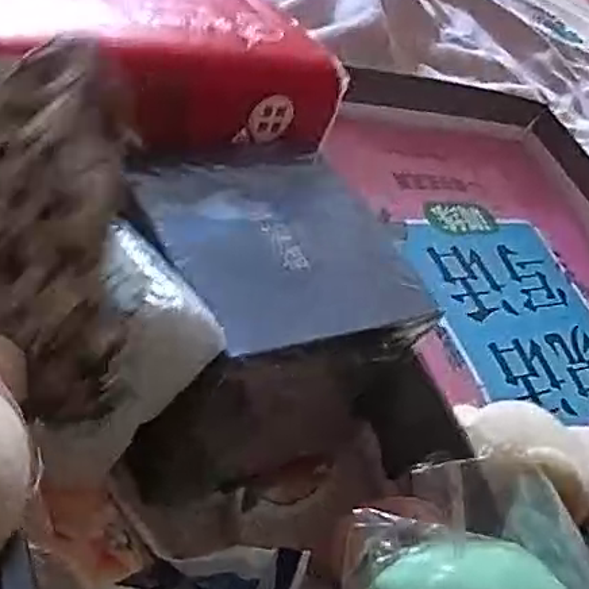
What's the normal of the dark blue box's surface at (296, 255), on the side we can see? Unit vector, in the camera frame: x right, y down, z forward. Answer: (0.36, -0.65, -0.66)
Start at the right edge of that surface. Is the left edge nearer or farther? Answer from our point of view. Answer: nearer
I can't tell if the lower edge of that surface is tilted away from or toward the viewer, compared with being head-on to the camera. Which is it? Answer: toward
